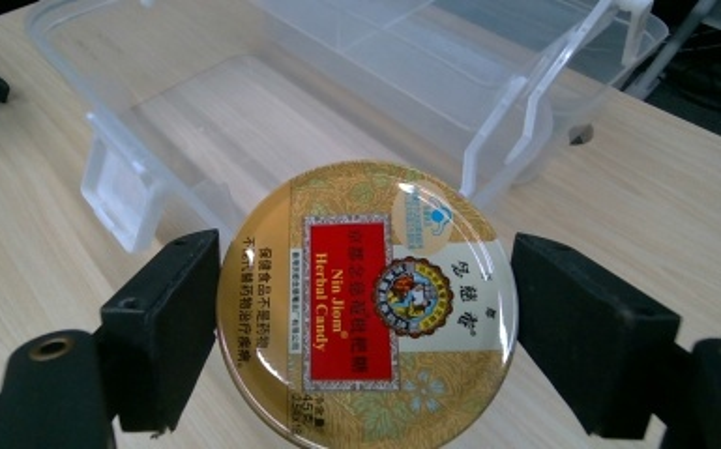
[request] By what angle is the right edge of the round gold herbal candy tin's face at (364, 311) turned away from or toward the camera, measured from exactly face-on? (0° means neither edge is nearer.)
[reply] Away by 2°.
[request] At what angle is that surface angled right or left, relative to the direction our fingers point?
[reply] Left by 5°.
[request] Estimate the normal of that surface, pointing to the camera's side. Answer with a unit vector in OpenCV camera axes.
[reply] x=0.02, y=-0.29, z=-0.96
